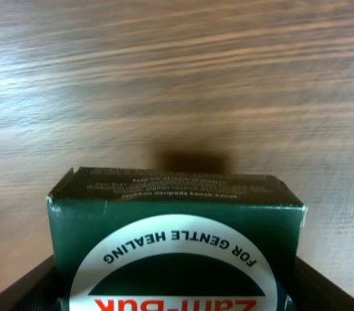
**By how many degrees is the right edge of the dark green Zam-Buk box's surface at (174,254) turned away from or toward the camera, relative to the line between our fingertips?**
3° away from the camera

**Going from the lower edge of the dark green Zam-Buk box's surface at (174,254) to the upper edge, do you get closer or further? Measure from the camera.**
closer

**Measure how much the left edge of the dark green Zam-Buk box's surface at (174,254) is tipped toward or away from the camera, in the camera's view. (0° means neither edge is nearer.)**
1° toward the camera

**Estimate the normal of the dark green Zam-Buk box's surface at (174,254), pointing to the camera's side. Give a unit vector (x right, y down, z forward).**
x=0.03, y=0.26, z=-0.97

